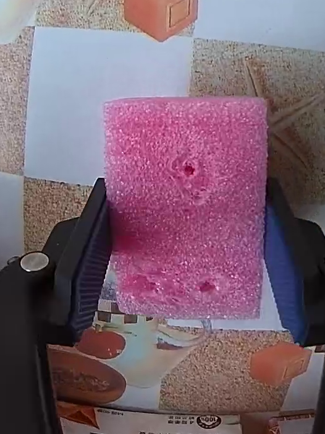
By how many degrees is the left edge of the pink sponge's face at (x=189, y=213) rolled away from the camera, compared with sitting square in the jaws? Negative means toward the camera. 2
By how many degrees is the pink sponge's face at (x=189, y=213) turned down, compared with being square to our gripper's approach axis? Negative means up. -14
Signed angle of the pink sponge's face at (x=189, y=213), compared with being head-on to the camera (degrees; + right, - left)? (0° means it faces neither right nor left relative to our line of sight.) -1
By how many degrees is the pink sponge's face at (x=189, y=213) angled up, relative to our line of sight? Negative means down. -19
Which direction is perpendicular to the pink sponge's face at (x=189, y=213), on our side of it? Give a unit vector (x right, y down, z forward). (-0.08, 0.34, -0.94)
